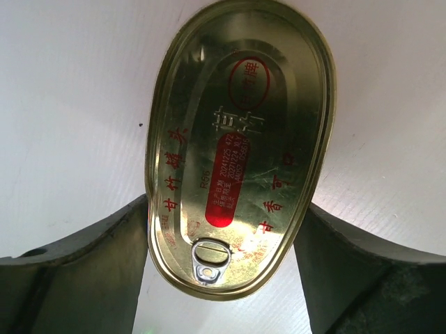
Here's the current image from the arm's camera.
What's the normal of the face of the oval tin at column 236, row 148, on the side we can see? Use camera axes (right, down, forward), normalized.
x=-0.11, y=0.31, z=-0.94

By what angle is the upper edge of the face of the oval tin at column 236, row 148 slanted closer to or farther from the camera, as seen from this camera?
Closer by 14°

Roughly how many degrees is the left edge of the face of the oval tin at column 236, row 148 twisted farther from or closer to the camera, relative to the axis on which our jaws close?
Farther by 6°

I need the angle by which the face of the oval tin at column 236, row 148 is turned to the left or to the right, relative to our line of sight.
Left by 4°

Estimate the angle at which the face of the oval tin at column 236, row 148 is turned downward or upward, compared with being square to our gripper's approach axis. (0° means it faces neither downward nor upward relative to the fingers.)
Up by 32°

